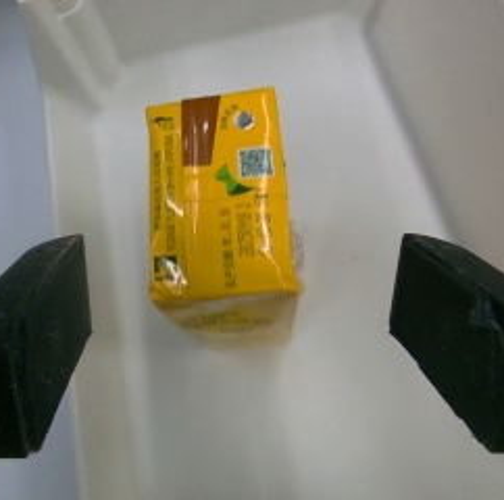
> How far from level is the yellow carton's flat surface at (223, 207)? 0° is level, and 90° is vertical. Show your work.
Normal (right, down, forward): x=-0.08, y=-0.27, z=-0.96
Up: x=-0.05, y=-0.33, z=-0.94
Result: 4°
